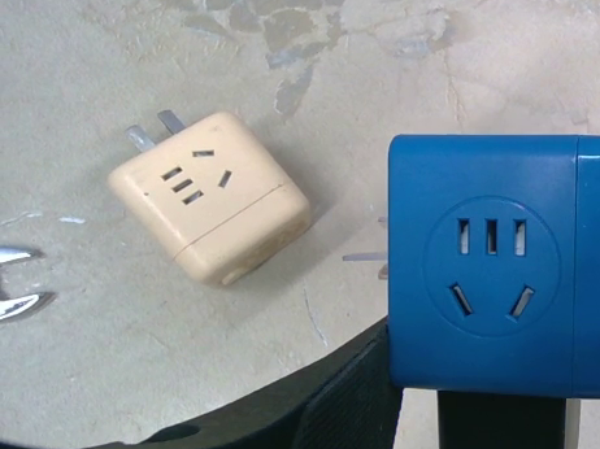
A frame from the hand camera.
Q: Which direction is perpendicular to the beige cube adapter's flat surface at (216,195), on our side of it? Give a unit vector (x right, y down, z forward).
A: x=-0.03, y=-0.17, z=-0.98
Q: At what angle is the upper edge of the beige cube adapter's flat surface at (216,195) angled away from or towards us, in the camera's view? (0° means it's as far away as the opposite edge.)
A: 13 degrees away from us
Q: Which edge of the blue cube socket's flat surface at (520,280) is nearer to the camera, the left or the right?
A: the right edge
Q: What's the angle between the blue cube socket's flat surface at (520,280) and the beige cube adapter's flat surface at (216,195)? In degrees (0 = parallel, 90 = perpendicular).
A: 31 degrees
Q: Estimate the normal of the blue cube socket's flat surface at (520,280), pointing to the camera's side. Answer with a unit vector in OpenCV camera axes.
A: x=-0.51, y=0.03, z=-0.86
